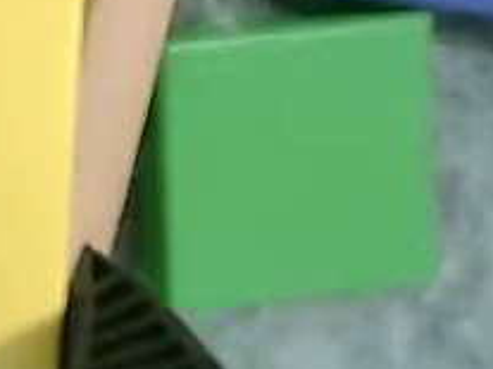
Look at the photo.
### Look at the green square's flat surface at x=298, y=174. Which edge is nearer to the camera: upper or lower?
The upper edge

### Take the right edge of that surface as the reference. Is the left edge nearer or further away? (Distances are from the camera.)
Nearer

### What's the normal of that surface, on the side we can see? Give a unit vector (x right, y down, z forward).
[0.43, 0.42, -0.80]

